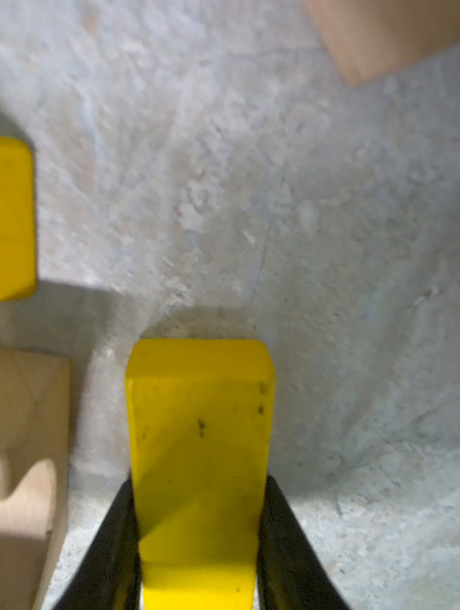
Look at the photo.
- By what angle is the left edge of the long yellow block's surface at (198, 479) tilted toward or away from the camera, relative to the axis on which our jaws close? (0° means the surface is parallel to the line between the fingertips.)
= toward by 1 deg
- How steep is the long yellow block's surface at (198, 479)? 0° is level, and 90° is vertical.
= 4 deg
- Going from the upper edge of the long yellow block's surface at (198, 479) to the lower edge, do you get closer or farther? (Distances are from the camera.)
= farther
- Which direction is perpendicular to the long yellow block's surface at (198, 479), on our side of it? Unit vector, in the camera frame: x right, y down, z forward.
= [0.12, 0.34, -0.93]
